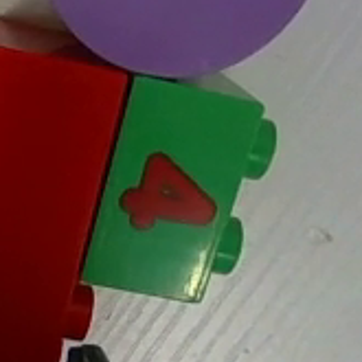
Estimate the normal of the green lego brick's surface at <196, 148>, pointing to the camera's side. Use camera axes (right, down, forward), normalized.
(0.20, 0.25, -0.95)

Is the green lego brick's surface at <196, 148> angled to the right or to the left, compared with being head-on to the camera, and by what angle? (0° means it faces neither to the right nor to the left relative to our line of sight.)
13° right

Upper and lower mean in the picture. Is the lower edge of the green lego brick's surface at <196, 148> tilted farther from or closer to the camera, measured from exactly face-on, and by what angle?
13° farther

